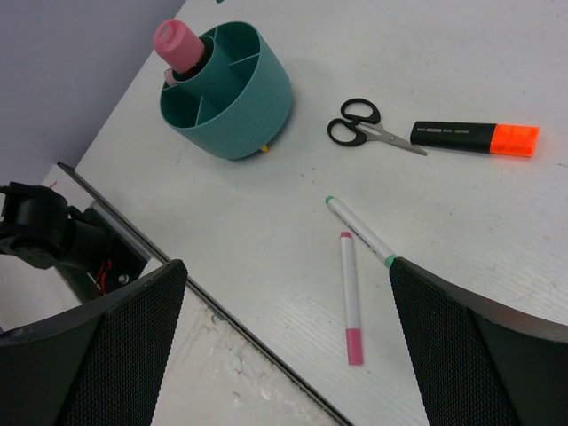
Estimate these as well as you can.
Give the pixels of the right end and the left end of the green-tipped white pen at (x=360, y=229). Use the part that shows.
(x=394, y=263) and (x=327, y=197)
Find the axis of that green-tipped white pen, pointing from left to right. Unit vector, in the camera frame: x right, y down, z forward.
[0.54, 0.61, -0.58]
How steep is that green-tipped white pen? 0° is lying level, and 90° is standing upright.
1 degree
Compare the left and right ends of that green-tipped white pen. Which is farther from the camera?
left
